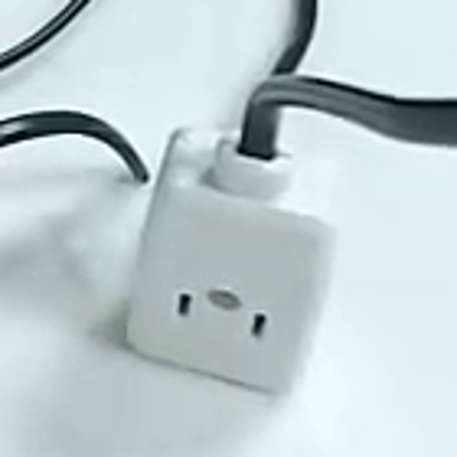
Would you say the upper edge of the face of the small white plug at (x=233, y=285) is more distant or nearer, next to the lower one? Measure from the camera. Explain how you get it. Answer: Normal (right, down, forward): (-0.21, 0.67, -0.72)
Result: nearer
